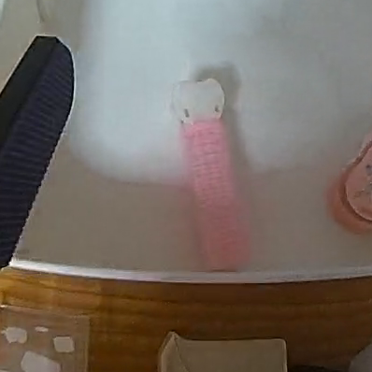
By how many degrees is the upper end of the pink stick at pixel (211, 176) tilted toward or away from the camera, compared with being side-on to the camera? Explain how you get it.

Ends: upper (194, 80); lower (229, 271)
Axis, lower to upper (right, down, forward): x=-0.16, y=-0.98, z=-0.07
Result: 4° toward.

